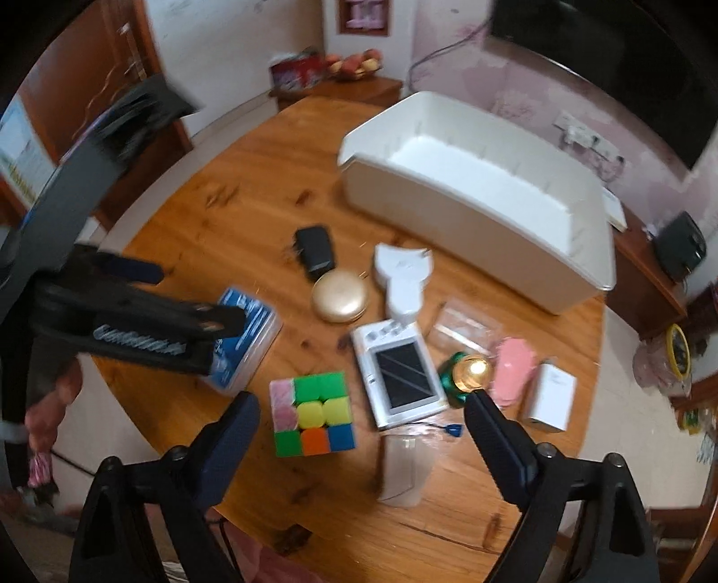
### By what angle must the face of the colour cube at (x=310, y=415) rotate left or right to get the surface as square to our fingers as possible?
Turn it 1° left.

